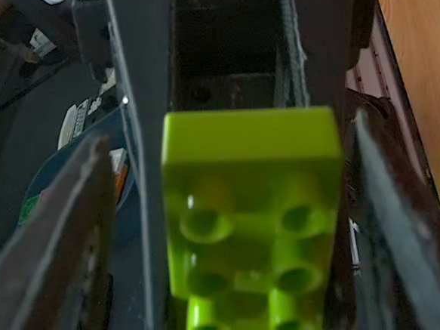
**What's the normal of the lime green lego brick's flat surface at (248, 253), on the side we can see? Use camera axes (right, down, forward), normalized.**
[-0.01, 0.74, -0.68]

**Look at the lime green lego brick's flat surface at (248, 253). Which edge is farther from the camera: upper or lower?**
Lower.

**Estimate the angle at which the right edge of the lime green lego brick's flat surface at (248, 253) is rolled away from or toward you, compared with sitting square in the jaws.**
1° away.

